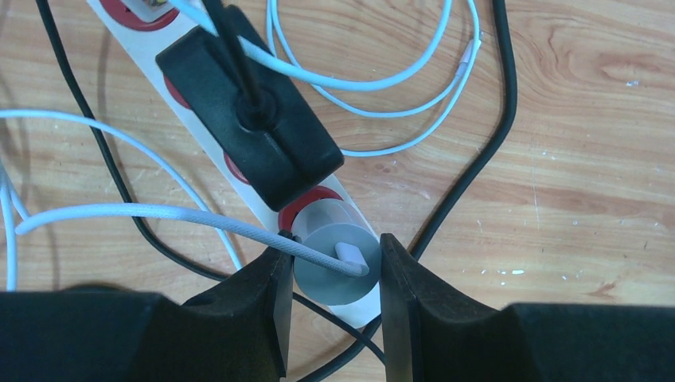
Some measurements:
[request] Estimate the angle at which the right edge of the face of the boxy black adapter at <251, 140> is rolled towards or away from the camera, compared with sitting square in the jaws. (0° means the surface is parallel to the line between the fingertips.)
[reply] 8 deg away from the camera
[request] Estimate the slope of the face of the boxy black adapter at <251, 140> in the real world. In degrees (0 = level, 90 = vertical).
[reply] 3 deg
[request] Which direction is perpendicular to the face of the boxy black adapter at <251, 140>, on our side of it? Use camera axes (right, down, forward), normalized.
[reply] x=0.11, y=0.15, z=-0.98
